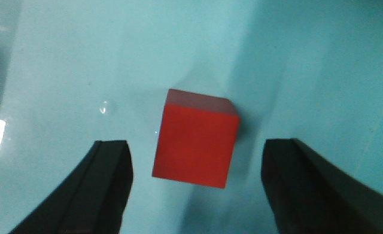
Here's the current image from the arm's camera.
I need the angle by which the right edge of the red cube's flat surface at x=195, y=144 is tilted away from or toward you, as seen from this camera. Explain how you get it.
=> Normal (right, down, forward): (0.05, 0.20, -0.98)
Result: 4° away
